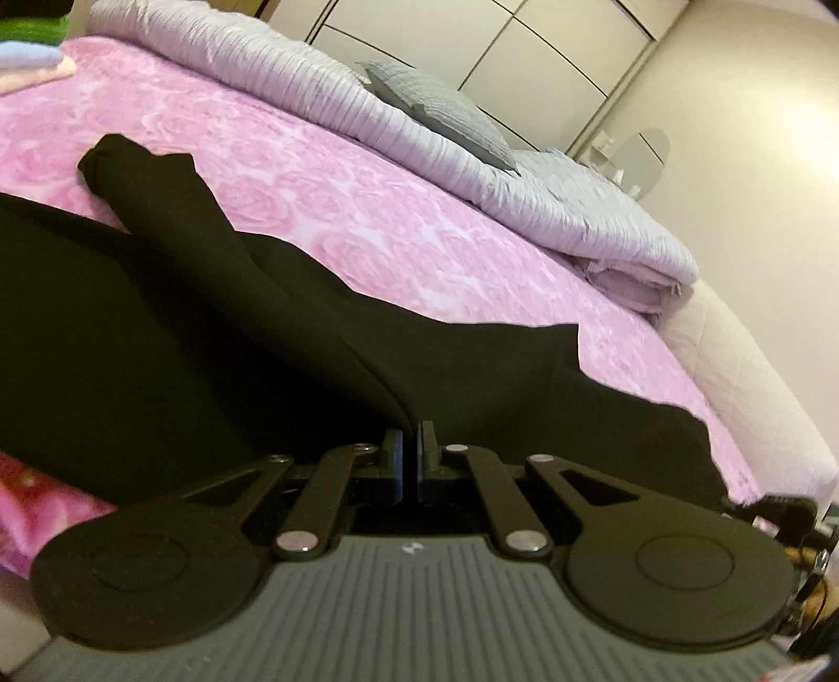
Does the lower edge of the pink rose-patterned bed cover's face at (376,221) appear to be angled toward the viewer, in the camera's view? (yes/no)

Yes

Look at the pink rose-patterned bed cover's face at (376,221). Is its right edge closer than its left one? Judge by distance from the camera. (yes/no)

No

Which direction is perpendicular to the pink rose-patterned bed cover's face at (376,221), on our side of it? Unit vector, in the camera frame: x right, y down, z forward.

[0.53, -0.67, -0.52]

